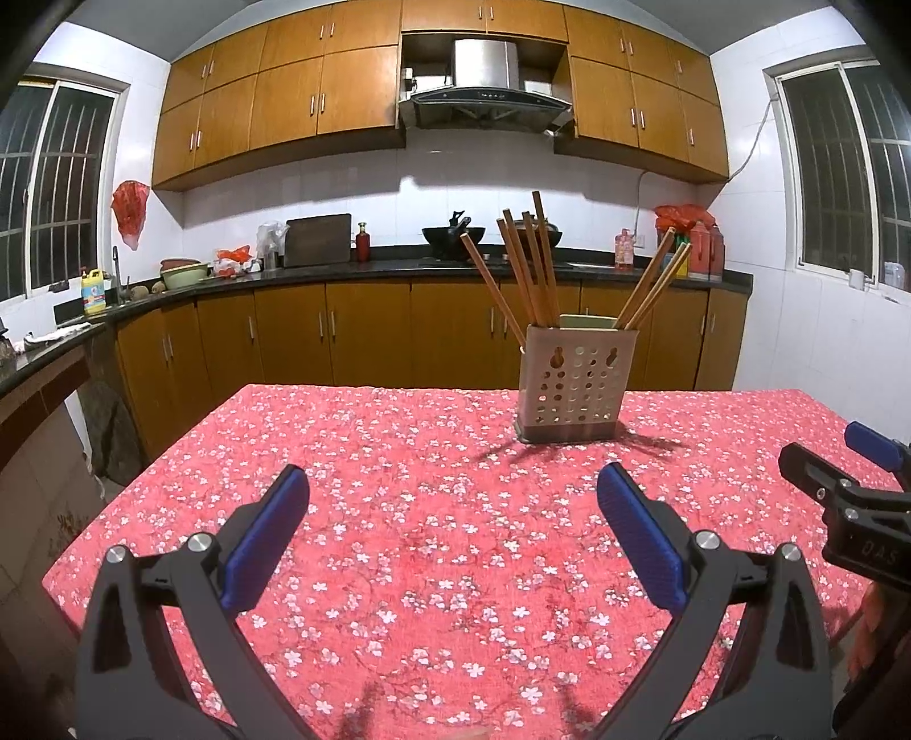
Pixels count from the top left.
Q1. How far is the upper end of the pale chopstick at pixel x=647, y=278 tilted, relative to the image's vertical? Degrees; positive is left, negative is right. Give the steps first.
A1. Ends: upper x=674, y=228; lower x=619, y=327
Result: -29

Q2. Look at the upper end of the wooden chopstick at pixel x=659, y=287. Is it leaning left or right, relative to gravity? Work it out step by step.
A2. Ends: upper x=689, y=243; lower x=627, y=331
Axis, lower to upper (right, down, forward): (0.48, -0.74, -0.47)
Up: (0.01, -0.94, -0.34)
Result: Right

